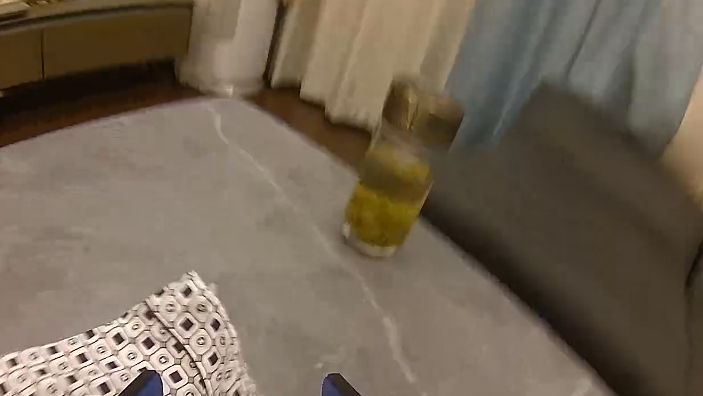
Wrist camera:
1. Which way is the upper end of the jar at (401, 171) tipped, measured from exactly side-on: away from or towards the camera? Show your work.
Ends: upper (436, 90); lower (363, 253)
Axis, lower to upper (right, down, forward): (0.37, -0.85, -0.38)
Result: Towards.
